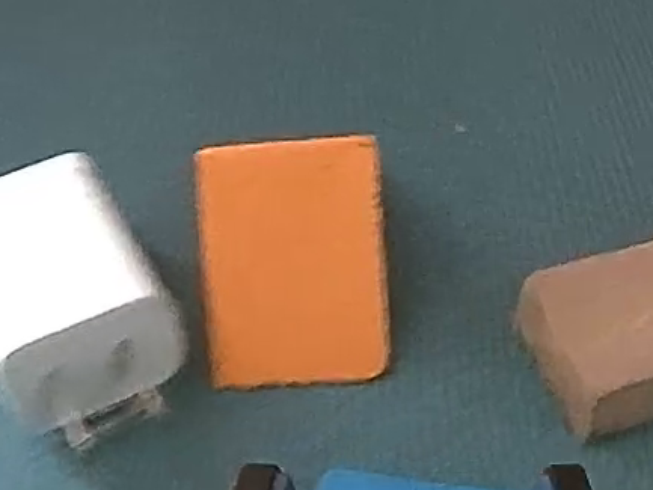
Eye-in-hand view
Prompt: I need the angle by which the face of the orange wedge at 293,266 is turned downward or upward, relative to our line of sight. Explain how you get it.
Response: Normal (right, down, forward): (0.05, 0.05, -1.00)
Result: Downward by 4 degrees.

